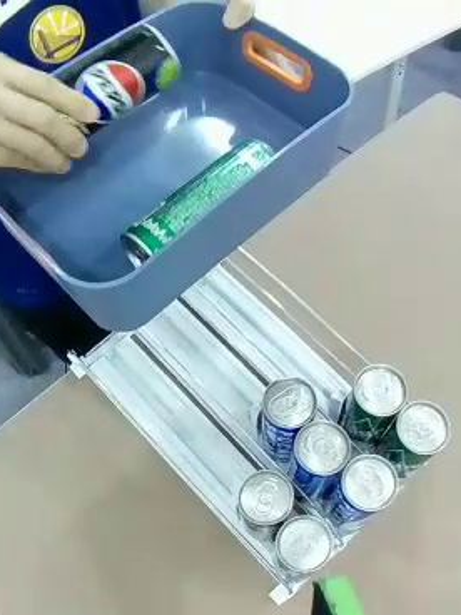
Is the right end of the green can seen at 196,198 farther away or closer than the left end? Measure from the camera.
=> farther away
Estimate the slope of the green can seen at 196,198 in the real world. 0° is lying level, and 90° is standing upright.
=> 0 degrees
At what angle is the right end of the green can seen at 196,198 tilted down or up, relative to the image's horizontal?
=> up by 38 degrees
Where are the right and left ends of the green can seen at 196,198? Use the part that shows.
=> 267,143 and 126,254
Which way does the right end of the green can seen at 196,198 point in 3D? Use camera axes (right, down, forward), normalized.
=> x=0.72, y=-0.63, z=0.30
